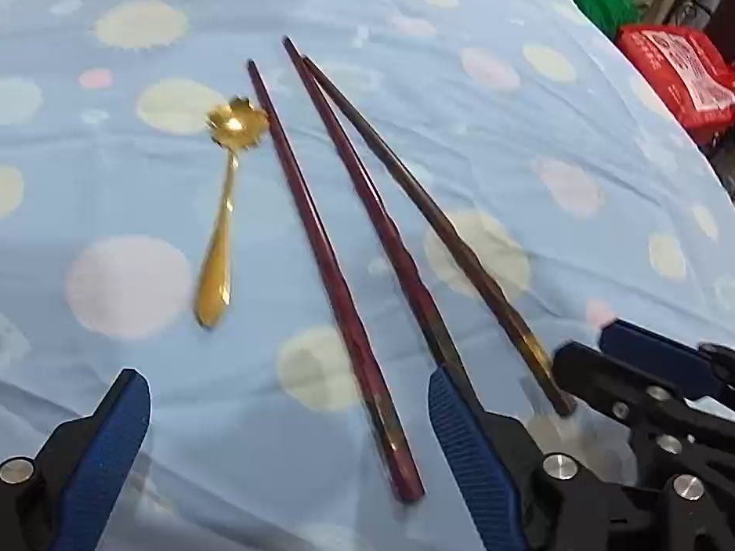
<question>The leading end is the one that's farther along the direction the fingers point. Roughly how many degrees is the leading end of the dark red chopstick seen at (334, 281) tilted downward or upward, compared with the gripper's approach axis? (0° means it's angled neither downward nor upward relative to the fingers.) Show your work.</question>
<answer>Ends: upper (248, 61); lower (414, 502)
Axis, lower to upper (right, down, forward): x=-0.35, y=-0.83, z=0.43
Fingers: x=-0.17, y=-0.33, z=0.93
Result: 41° upward</answer>
